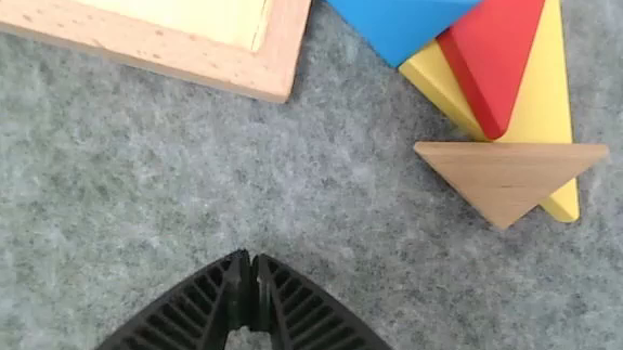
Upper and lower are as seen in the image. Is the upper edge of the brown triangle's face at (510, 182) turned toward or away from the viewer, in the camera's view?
Toward.
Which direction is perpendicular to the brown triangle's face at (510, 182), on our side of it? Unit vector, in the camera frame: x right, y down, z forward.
(-0.18, 0.40, -0.90)
